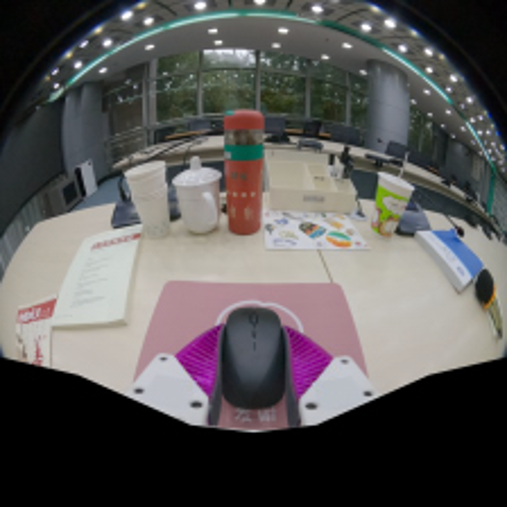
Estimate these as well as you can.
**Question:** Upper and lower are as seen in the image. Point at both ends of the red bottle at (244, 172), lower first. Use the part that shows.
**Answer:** (246, 234) and (243, 111)

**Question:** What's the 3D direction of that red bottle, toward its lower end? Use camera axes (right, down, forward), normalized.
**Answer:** x=0.00, y=0.81, z=0.58

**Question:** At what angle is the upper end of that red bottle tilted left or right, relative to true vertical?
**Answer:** 0 degrees

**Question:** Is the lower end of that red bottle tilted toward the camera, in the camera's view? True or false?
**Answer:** False

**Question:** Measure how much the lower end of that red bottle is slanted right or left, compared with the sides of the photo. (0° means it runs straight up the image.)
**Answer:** Right by 1 degree

